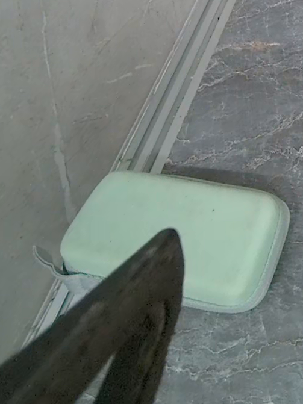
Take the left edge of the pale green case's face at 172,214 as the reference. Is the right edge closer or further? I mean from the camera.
Closer
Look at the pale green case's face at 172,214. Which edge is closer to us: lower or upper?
Lower
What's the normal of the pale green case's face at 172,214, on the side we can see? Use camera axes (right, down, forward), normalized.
[-0.54, -0.38, -0.75]
